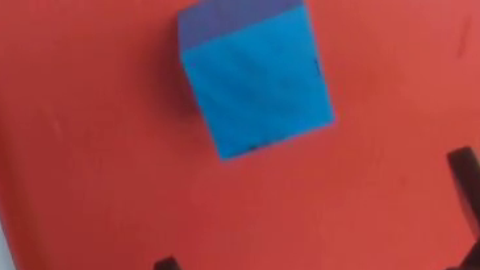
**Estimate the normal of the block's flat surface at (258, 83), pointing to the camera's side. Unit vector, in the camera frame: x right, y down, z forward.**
[0.02, 0.46, -0.89]

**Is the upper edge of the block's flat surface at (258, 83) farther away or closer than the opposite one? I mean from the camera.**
closer

